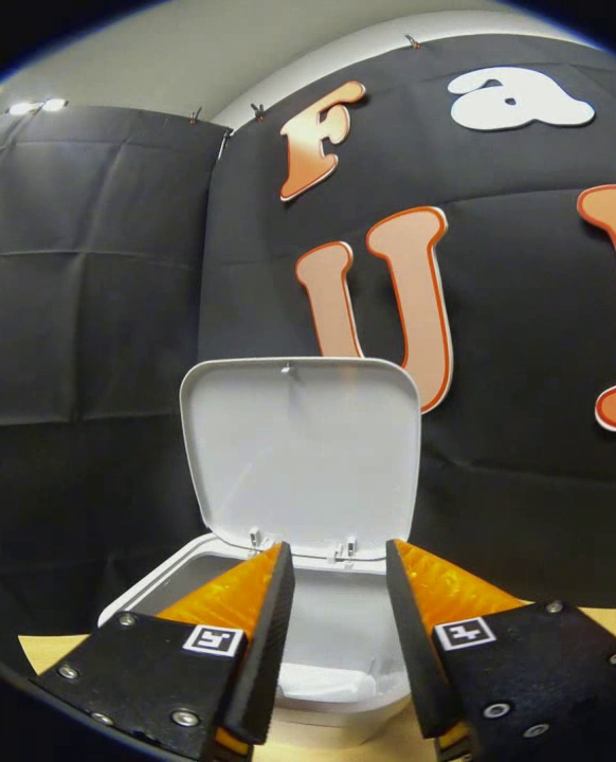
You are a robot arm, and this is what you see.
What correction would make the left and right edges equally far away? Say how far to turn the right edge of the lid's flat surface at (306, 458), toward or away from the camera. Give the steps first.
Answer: Normal (right, down, forward): x=-0.19, y=0.13, z=-0.97
Result: turn it away from the camera by 12°
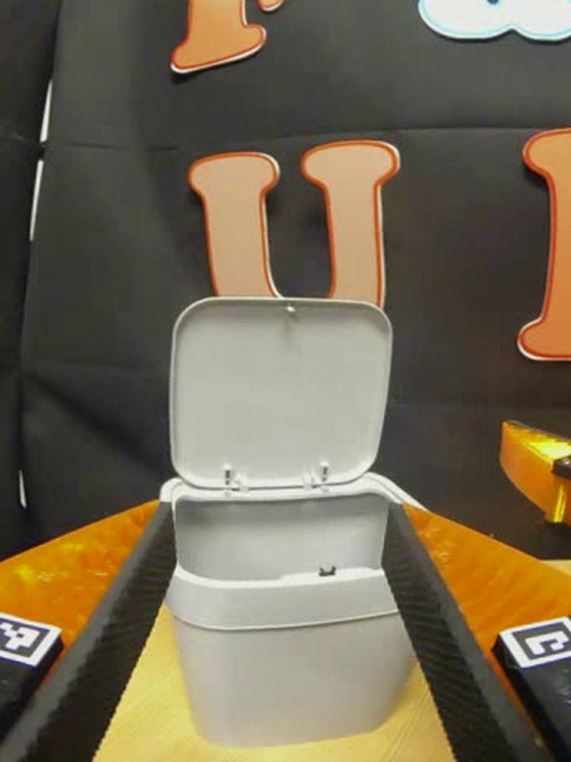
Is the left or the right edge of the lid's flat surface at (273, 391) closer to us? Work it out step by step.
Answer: Normal (right, down, forward): x=0.19, y=0.29, z=-0.94
Result: the left edge
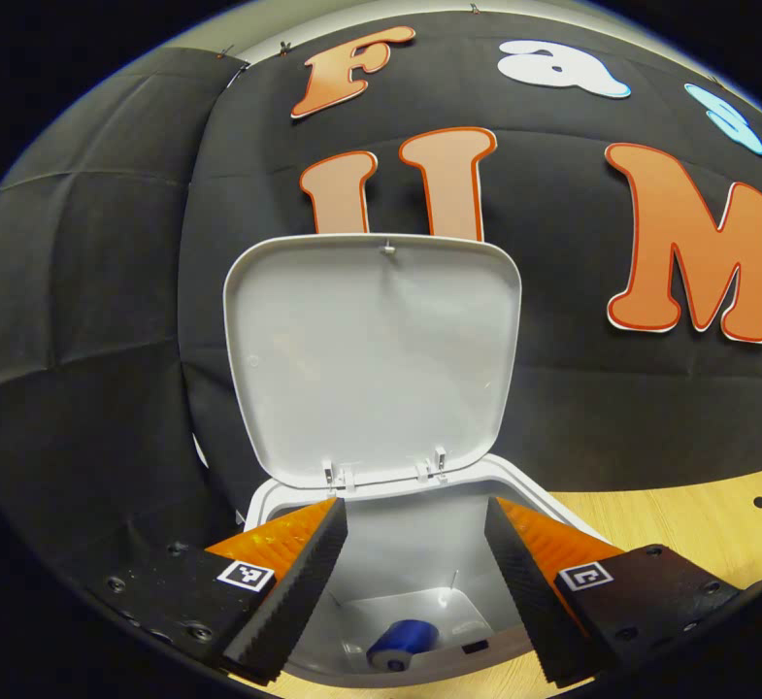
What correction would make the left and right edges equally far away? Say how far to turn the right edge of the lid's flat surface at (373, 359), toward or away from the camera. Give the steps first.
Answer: Normal (right, down, forward): x=0.20, y=0.33, z=-0.92
Result: turn it toward the camera by 11°
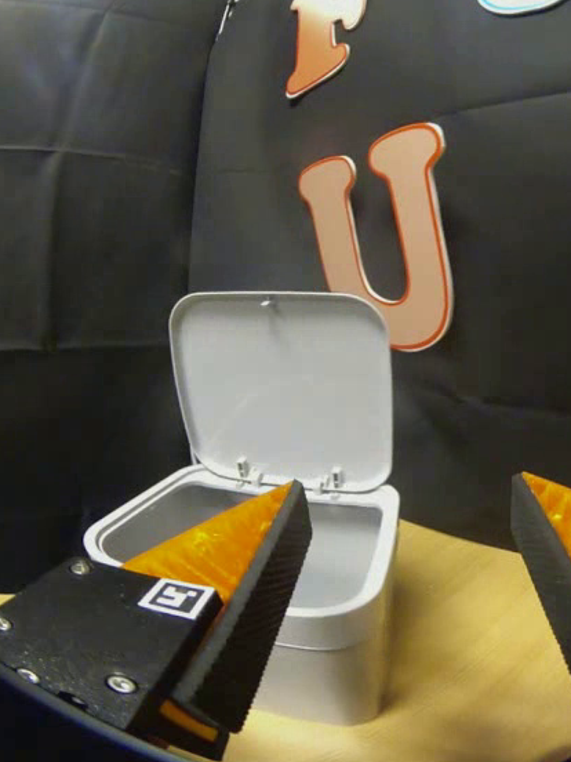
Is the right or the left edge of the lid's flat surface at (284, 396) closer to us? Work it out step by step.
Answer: Normal (right, down, forward): x=-0.29, y=0.32, z=-0.90
Result: the right edge
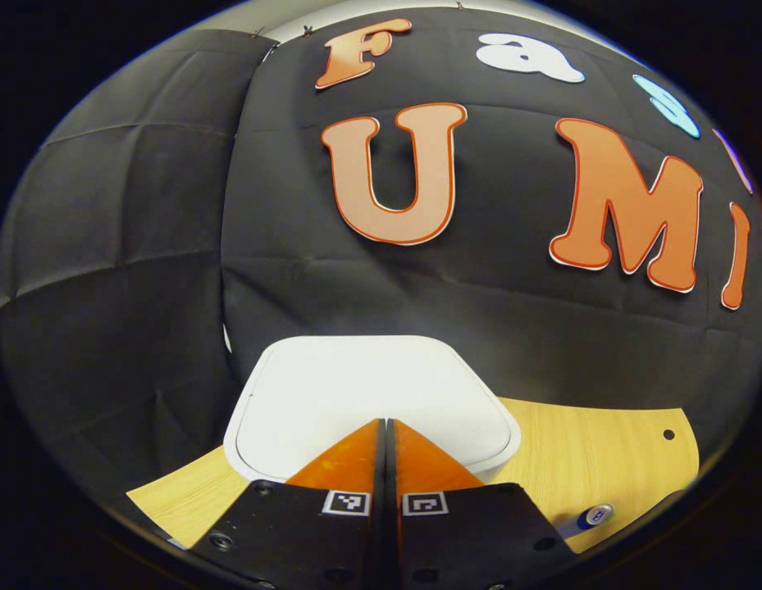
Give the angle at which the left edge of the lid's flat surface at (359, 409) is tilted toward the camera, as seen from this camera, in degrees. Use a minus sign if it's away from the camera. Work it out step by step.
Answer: Normal (right, down, forward): x=0.07, y=-0.95, z=-0.29
Result: 2
